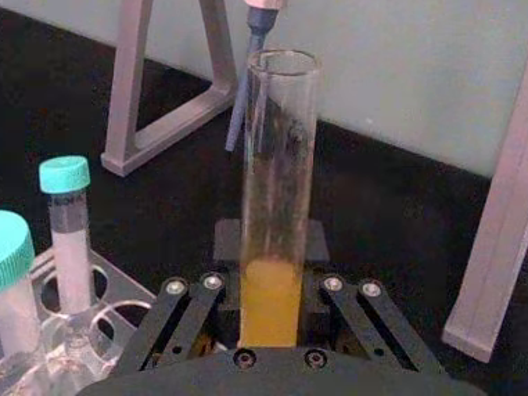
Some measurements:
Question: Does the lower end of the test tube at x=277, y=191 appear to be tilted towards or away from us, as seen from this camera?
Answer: away

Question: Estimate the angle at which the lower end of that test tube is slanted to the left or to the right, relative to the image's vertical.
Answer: 4 deg left

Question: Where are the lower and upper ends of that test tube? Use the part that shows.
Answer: x=267, y=347 and x=286, y=50

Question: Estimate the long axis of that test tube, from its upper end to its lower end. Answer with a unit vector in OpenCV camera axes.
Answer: x=-0.05, y=0.82, z=0.57

